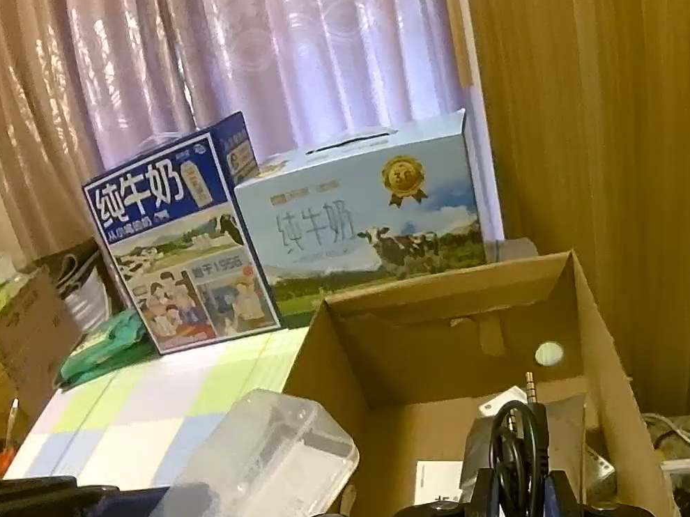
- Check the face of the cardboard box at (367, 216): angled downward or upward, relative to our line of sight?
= Down
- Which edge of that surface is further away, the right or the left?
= Left
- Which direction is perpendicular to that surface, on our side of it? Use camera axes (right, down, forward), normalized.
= x=-0.22, y=0.42, z=-0.88
